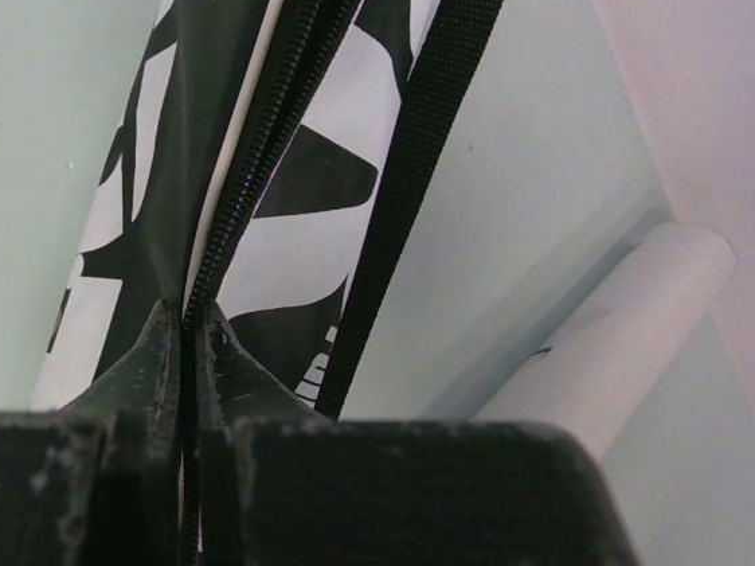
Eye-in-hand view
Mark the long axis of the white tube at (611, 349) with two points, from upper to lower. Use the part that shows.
(715, 233) and (518, 453)

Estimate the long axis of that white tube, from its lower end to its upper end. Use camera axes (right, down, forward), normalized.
x=0.62, y=-0.46, z=0.64

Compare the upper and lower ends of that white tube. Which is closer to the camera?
Lower

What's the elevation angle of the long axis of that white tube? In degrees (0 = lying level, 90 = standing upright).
2 degrees

